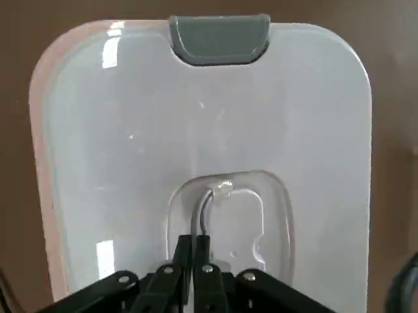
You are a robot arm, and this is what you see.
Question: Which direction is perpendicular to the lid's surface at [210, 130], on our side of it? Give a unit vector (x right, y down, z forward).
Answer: (0.20, 0.11, -0.97)

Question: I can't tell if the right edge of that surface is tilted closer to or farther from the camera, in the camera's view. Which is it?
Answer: farther

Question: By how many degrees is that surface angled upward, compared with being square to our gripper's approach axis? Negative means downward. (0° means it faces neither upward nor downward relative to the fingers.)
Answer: 0

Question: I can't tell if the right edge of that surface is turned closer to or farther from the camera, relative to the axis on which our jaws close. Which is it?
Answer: farther

